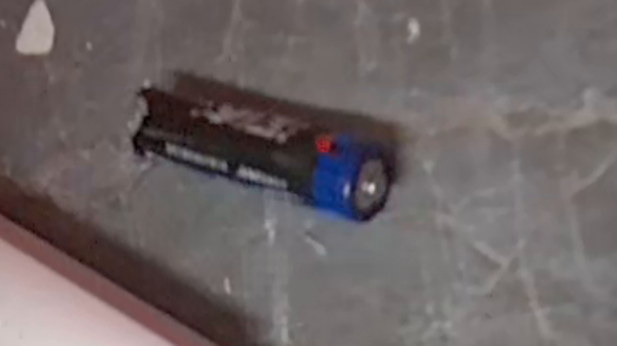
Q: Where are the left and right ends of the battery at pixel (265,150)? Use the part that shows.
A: (136,115) and (391,185)
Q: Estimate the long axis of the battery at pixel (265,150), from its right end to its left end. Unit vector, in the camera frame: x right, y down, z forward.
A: [-0.80, -0.20, 0.56]
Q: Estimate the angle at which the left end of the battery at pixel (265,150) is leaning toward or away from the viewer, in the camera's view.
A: 37° away from the viewer.
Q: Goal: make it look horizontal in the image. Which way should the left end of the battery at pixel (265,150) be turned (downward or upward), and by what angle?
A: Turn it 15° downward.
